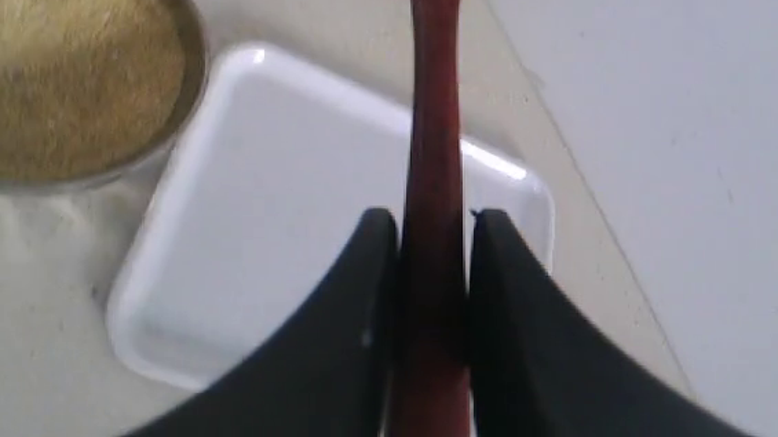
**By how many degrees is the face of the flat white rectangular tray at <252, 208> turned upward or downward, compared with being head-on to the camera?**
Up by 15 degrees.

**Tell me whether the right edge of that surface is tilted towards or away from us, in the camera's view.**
Away.

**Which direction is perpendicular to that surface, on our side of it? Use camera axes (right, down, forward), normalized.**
x=0.48, y=-0.24, z=-0.84

